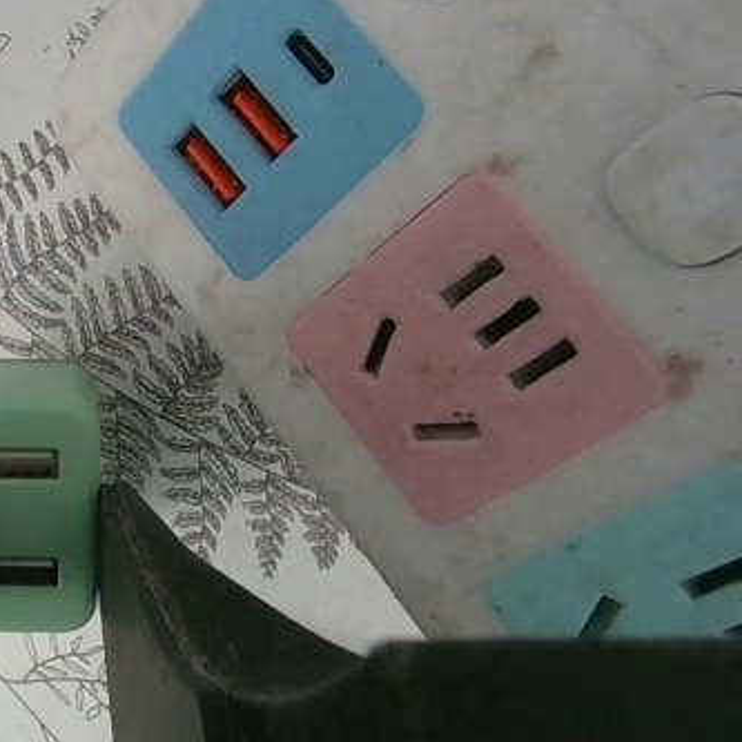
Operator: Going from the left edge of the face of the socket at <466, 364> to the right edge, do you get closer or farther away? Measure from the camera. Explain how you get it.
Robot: Normal (right, down, forward): x=-0.36, y=0.19, z=-0.92
Result: closer
